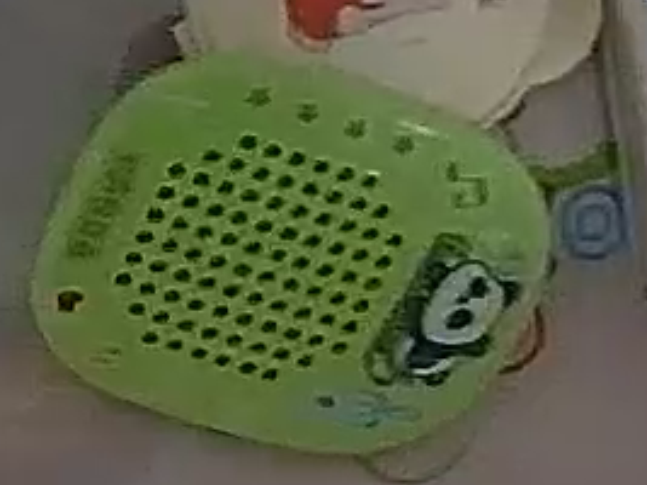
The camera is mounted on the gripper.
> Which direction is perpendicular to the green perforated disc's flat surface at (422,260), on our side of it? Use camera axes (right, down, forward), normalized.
x=0.17, y=0.33, z=-0.93
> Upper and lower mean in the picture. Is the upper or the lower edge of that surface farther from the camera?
Lower.
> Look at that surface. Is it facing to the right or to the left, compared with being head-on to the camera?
Right.
